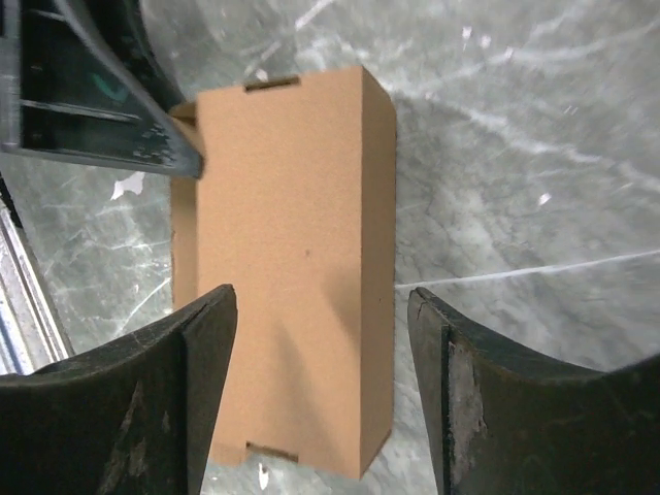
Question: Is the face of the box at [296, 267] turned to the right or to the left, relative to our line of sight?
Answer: to the left

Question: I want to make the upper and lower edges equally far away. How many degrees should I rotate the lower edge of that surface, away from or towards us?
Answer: turn it towards us by 7 degrees

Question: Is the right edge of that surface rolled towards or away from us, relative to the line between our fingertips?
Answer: towards us

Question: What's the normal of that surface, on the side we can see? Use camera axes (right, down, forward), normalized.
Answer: x=-0.41, y=0.06, z=-0.91

